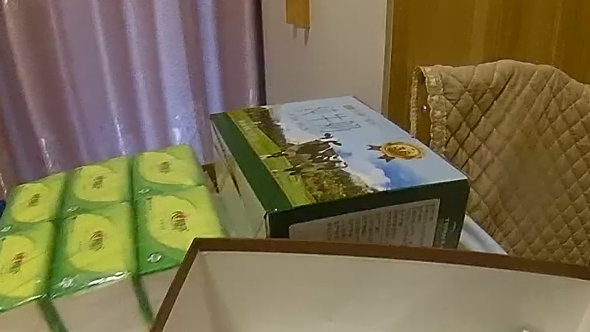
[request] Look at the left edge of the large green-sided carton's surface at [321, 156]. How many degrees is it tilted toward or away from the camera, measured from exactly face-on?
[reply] 0°
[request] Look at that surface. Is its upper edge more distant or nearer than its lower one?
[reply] more distant
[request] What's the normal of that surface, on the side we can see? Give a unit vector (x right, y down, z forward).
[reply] x=-0.04, y=-0.90, z=-0.44
